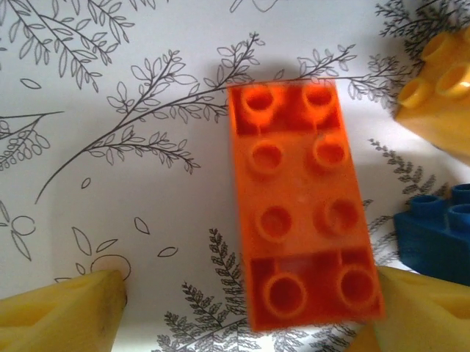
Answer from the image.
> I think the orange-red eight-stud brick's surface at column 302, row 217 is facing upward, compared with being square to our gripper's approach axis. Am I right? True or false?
True.
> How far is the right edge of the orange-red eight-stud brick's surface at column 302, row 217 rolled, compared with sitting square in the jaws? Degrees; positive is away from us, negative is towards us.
4
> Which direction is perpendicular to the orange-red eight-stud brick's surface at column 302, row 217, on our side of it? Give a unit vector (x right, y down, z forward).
x=0.04, y=-0.17, z=-0.98
